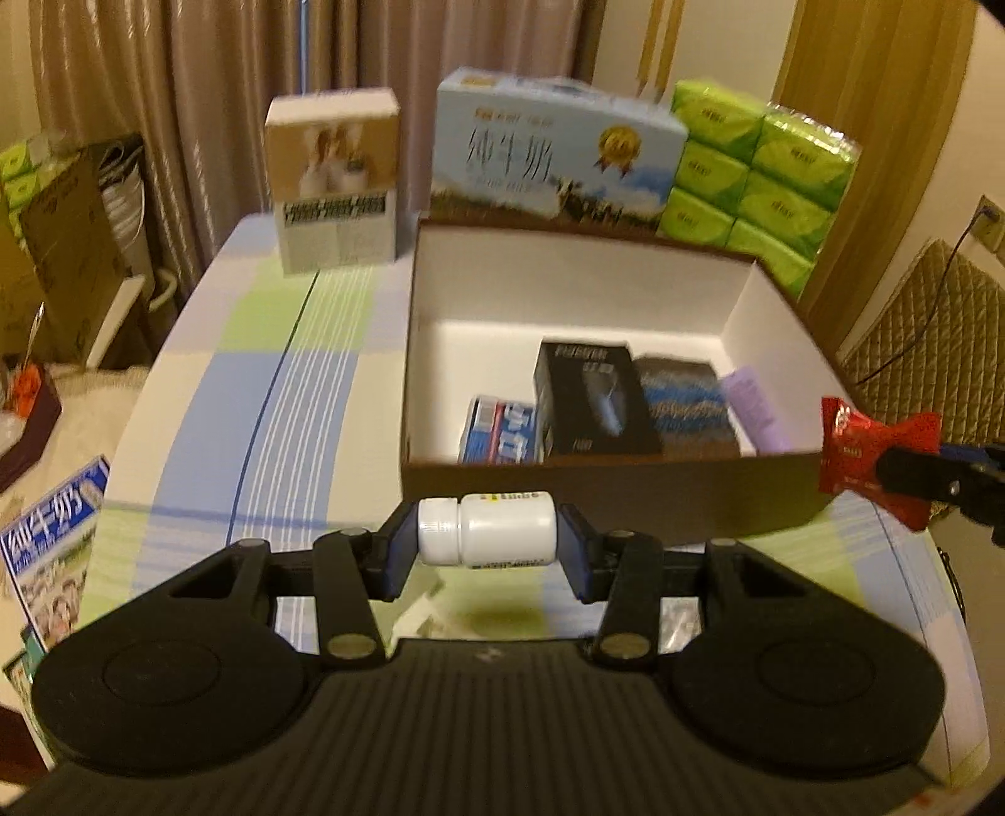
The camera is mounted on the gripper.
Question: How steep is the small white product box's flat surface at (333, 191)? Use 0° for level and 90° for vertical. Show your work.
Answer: Normal (right, down, forward): [0.32, 0.75, -0.58]
Up: [0.13, -0.64, -0.76]
Result: 90°

